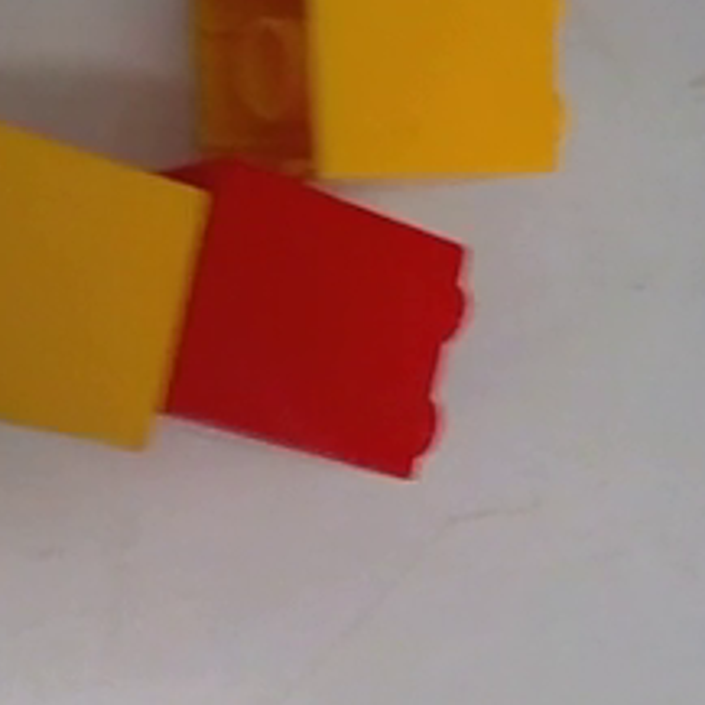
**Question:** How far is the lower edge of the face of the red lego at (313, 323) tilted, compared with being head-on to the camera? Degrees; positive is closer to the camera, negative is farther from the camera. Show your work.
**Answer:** Normal (right, down, forward): (0.57, 0.03, -0.82)
Result: -1

